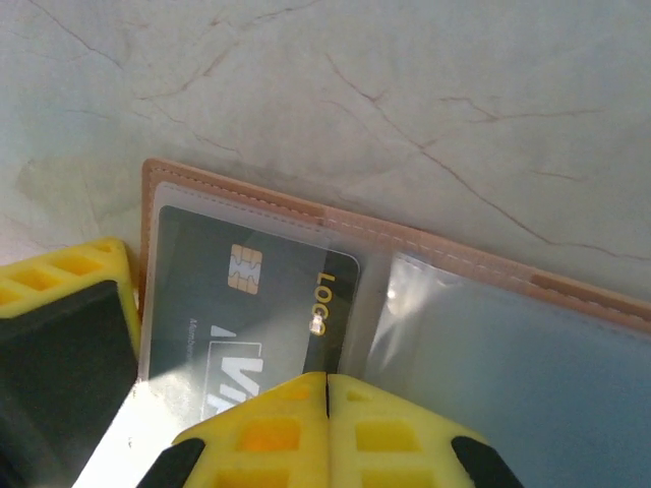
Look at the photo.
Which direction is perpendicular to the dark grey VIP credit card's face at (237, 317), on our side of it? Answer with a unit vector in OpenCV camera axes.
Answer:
x=-0.41, y=0.14, z=-0.90
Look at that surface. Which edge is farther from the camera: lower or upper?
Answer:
the lower edge
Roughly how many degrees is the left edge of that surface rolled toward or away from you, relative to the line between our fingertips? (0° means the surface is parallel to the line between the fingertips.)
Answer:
24° away from me
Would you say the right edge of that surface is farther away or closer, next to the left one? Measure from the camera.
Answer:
closer
